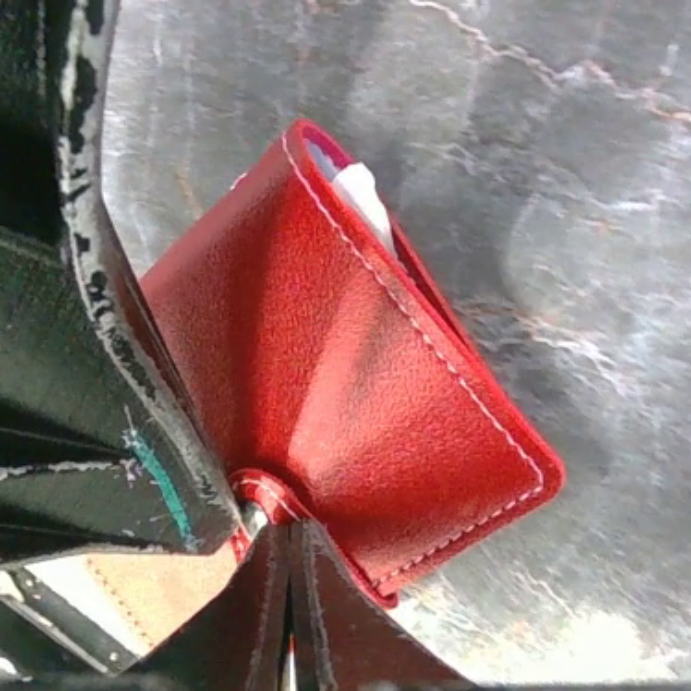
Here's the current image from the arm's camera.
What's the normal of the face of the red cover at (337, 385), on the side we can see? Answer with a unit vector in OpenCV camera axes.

[-0.34, 0.19, -0.92]

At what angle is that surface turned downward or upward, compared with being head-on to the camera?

Downward by 14°

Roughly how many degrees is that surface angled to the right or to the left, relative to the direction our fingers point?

To the left by 27°

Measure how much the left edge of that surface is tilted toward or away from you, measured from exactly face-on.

Away from me by 21°

